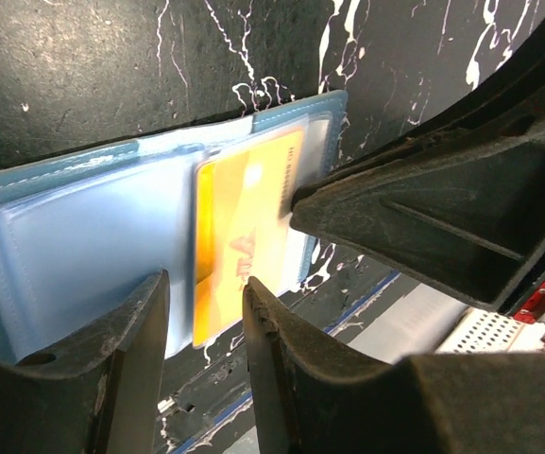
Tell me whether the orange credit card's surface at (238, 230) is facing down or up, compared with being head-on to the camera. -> down
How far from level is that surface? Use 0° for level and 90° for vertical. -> 1°
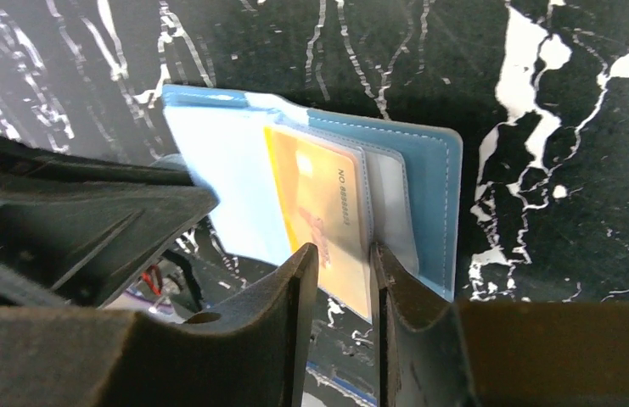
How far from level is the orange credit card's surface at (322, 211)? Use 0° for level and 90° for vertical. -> 10°
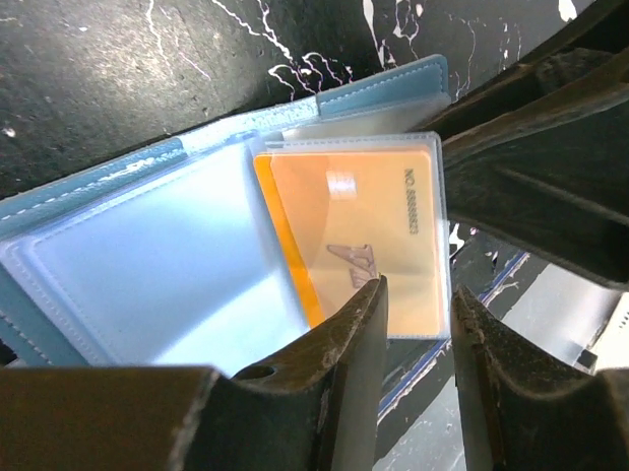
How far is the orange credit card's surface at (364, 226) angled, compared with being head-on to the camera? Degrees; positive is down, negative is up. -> 36
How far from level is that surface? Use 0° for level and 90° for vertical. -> 59°
